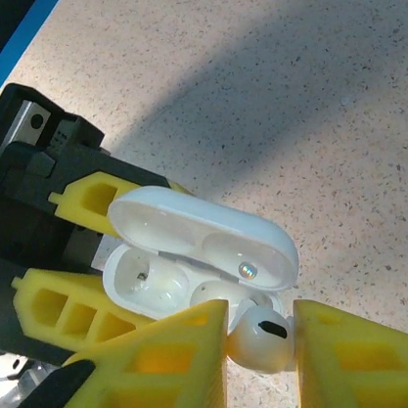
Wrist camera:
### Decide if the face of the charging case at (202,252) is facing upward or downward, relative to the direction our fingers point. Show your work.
Normal (right, down, forward): (-0.39, 0.61, -0.69)
Fingers: (0.12, -0.50, 0.86)
Result: downward

